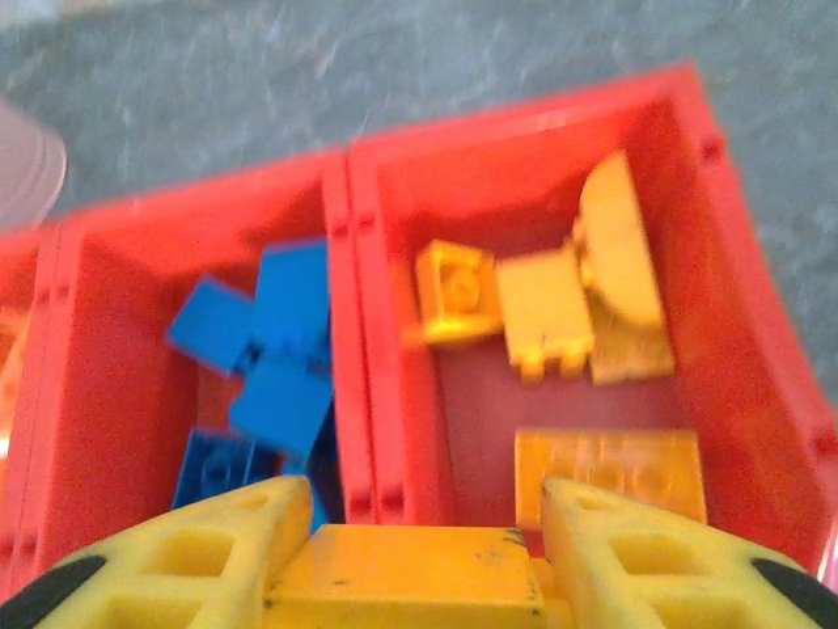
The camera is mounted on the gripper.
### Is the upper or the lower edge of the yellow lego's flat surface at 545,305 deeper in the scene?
The upper edge

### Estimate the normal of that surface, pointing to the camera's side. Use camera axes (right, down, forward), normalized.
x=-0.22, y=-0.28, z=-0.93

